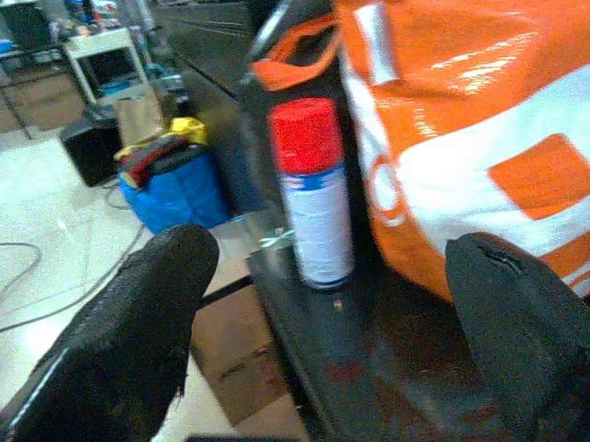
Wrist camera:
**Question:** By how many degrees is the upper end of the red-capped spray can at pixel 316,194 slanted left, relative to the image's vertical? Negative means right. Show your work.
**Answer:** Ends: upper 299,99; lower 332,287
Result: 10

